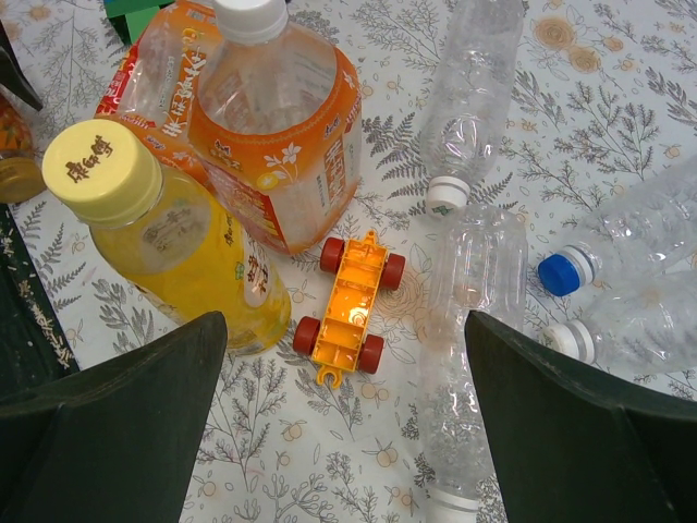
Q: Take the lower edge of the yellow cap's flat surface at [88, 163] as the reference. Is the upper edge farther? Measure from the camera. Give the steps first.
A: Normal (right, down, forward): x=-0.01, y=-0.32, z=-0.95
Result: yes
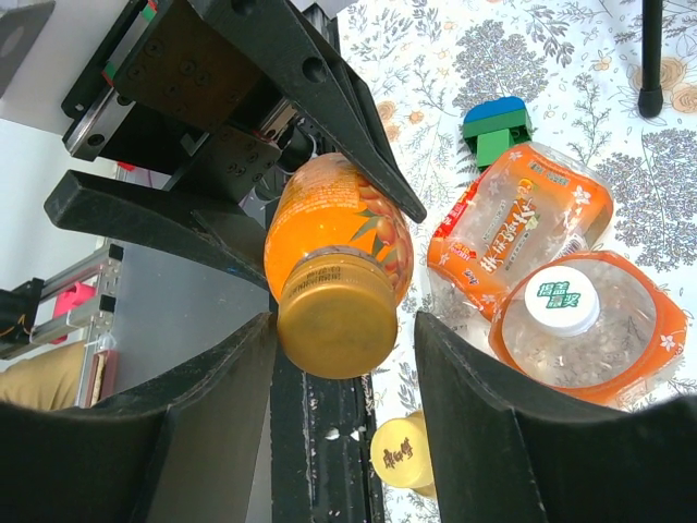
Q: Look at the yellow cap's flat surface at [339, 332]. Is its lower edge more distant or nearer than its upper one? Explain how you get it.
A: Normal (right, down, forward): x=-0.01, y=0.43, z=-0.90
Result: more distant
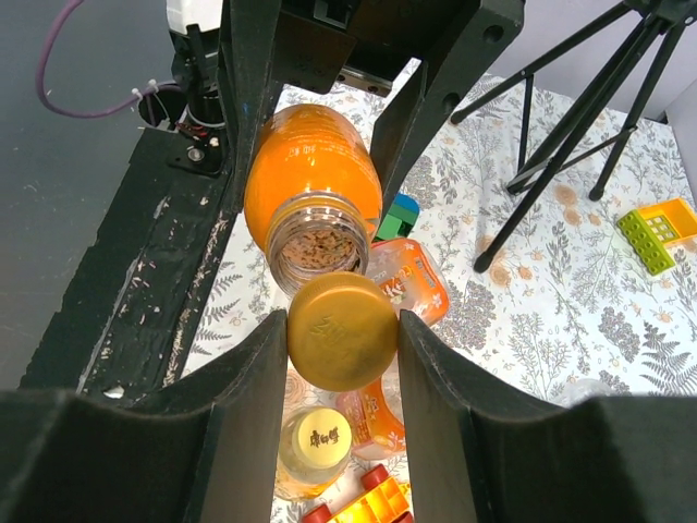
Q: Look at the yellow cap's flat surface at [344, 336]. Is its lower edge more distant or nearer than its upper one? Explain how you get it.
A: Normal (right, down, forward): x=0.17, y=0.22, z=-0.96
Result: more distant
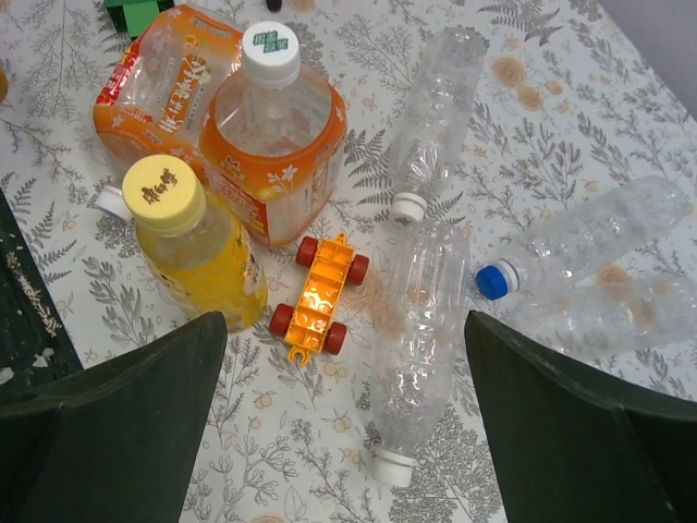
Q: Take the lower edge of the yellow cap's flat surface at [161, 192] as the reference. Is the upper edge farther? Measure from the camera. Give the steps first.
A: Normal (right, down, forward): x=0.13, y=-0.28, z=-0.95
Result: yes
